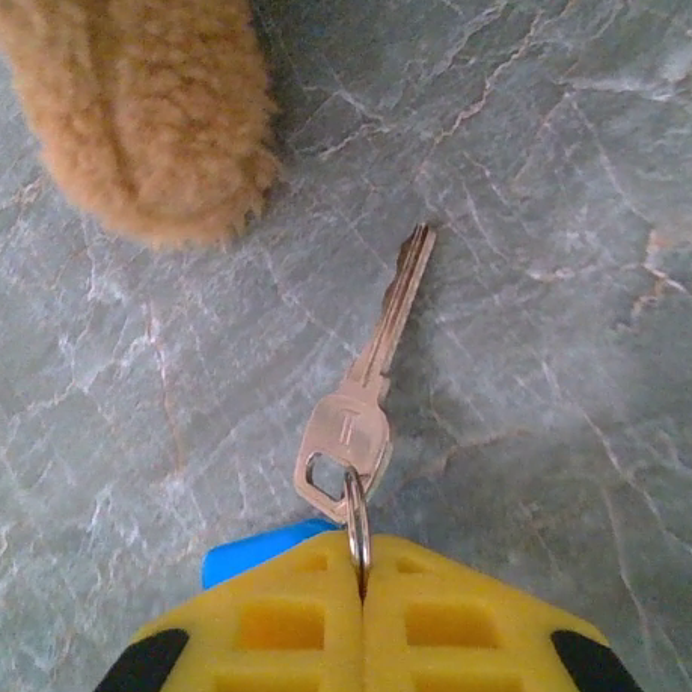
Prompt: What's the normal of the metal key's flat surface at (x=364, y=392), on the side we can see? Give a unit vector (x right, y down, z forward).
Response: [-0.59, -0.28, -0.75]

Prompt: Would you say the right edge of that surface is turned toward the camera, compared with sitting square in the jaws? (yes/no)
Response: yes

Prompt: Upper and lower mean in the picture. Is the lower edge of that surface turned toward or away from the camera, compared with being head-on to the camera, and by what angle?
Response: 16° toward the camera

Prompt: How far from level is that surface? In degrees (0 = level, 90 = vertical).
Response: 19°

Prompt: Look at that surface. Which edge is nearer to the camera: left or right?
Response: the right edge

